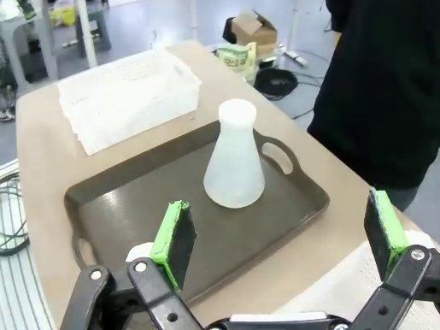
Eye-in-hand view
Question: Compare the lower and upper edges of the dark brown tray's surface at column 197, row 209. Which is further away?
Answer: The upper edge

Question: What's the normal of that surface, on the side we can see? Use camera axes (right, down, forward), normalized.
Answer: x=-0.02, y=-0.66, z=-0.76

